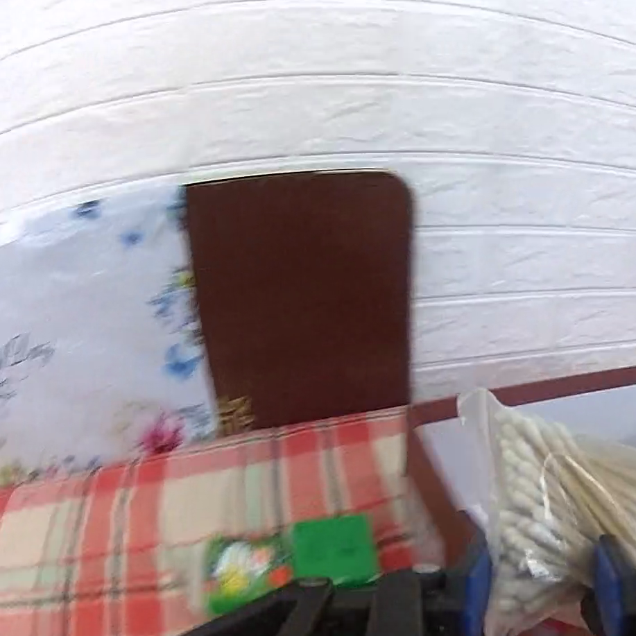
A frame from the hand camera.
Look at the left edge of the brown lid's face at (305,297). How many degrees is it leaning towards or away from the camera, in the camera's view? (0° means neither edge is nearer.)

5 degrees towards

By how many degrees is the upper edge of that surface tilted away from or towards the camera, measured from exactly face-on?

16 degrees towards

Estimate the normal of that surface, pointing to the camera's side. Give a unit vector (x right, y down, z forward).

x=0.11, y=0.31, z=-0.95

